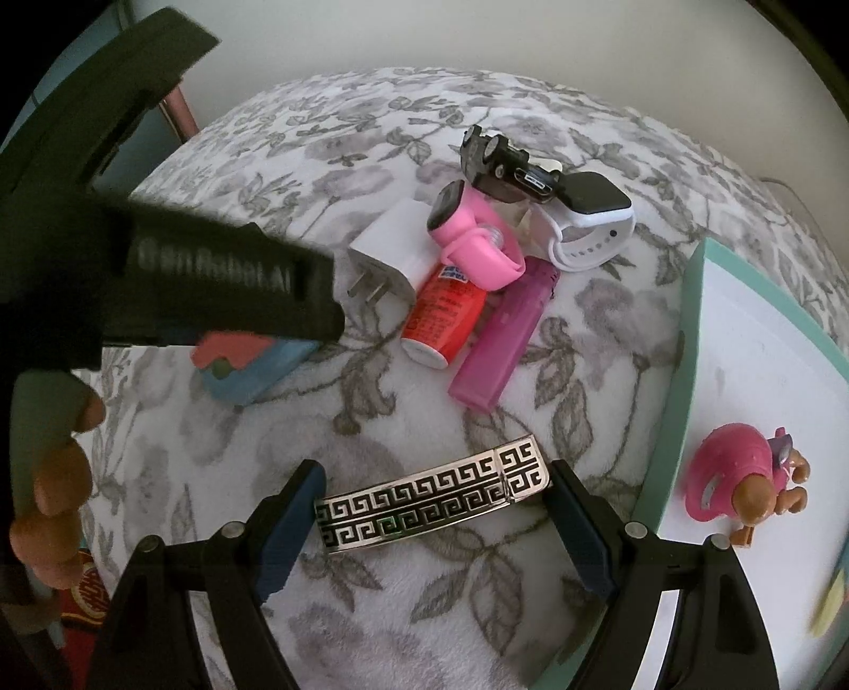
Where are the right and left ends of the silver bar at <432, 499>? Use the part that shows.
<544, 459> and <319, 529>
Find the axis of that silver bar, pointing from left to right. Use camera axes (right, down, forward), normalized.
(0.95, -0.29, 0.09)
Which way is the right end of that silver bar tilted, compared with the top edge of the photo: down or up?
Up.
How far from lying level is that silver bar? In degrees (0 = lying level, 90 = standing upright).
4°.
